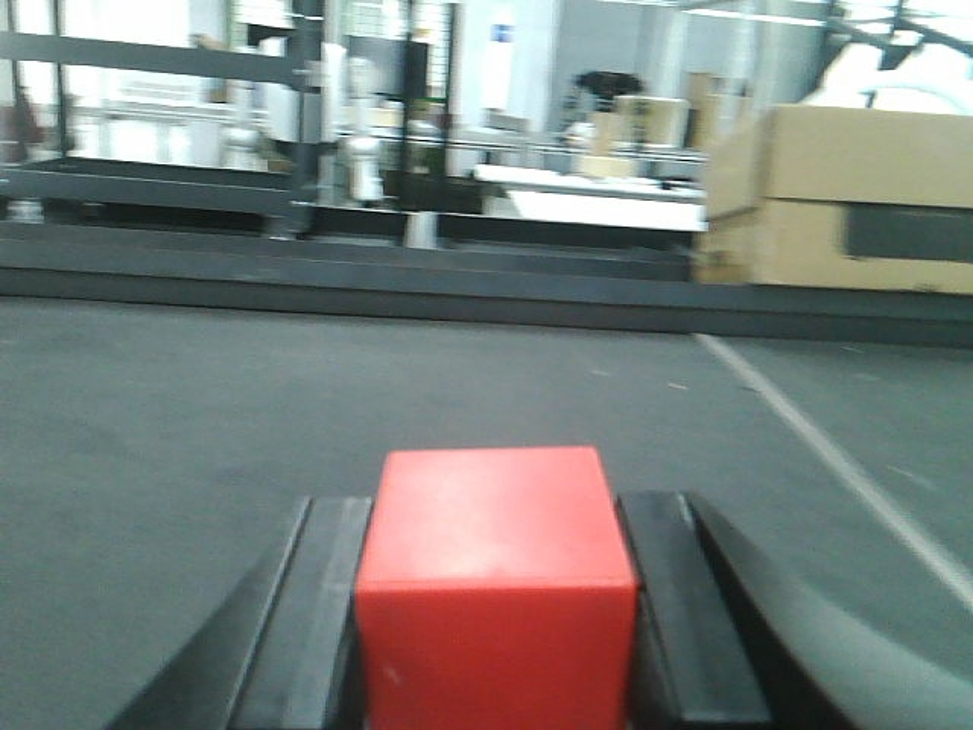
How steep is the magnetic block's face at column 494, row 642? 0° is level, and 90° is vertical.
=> 86 deg.
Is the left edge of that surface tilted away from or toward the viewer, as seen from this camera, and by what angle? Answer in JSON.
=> {"direction": "toward", "degrees": 1}
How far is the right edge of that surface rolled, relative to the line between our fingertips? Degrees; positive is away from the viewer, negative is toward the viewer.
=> 0
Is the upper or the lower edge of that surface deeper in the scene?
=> Lower.
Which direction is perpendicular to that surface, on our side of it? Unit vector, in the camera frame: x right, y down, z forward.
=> (0.01, 0.31, -0.95)
